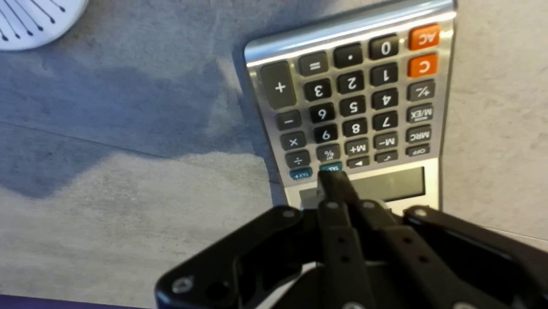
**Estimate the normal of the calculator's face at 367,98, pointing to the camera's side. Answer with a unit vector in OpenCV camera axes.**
x=0.04, y=0.60, z=-0.80

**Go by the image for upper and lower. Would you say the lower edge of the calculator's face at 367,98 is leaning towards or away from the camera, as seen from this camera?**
Away

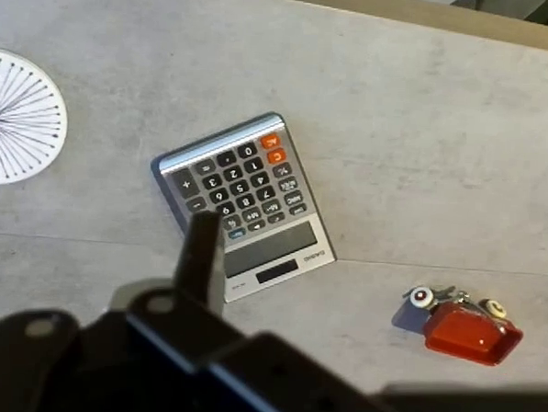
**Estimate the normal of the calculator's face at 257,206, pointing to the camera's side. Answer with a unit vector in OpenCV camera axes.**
x=0.17, y=0.52, z=-0.83

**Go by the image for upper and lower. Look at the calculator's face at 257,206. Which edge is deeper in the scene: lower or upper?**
Lower

